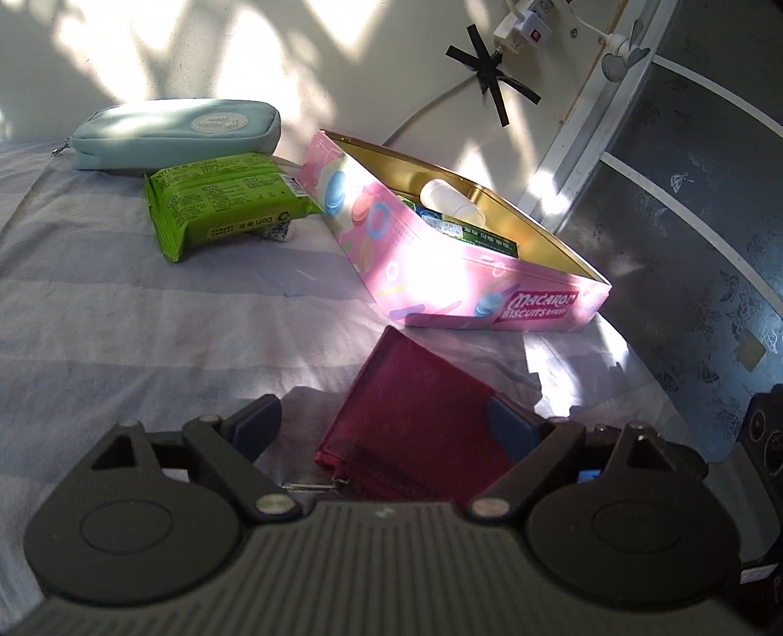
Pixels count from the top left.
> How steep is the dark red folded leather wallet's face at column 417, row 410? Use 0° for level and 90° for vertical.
43 deg.
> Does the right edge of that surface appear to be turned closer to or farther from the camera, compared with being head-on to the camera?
Farther from the camera.
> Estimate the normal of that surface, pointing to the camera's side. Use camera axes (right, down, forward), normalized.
(0.11, -0.22, -0.97)
